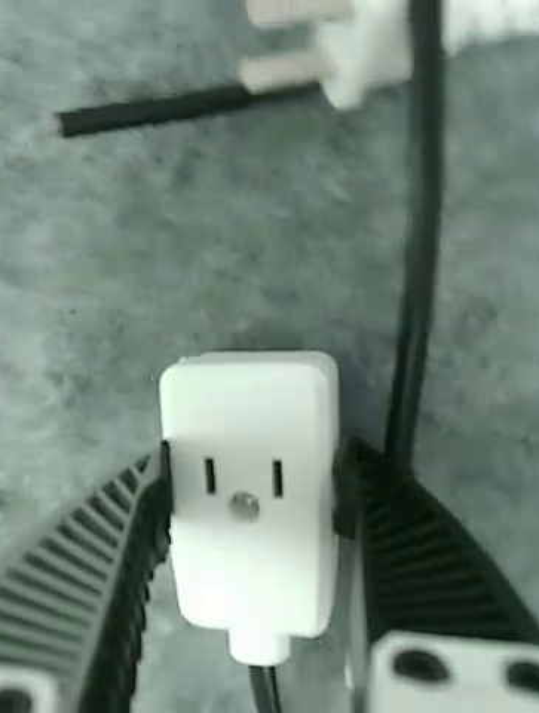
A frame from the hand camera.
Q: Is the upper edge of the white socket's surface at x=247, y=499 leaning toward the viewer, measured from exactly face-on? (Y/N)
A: Y
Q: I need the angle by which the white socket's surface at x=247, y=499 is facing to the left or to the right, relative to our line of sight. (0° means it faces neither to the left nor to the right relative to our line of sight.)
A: To the left by 12 degrees
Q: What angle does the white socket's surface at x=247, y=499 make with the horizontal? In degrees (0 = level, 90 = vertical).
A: 6 degrees
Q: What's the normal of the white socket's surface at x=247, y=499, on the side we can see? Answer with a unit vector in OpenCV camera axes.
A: (-0.16, 0.18, -0.97)
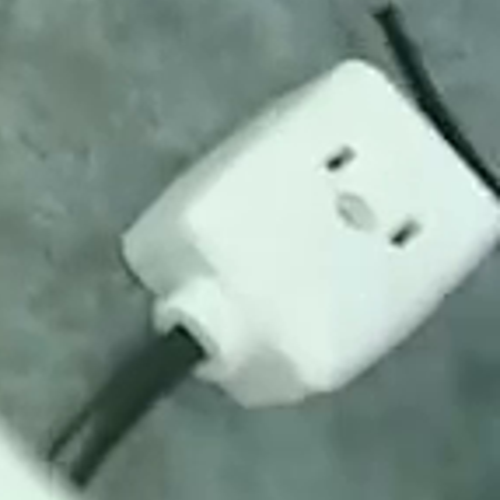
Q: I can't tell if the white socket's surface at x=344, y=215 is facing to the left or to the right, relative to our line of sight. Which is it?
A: To the right
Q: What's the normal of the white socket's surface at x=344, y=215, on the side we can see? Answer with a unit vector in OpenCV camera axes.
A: (0.60, -0.32, -0.74)
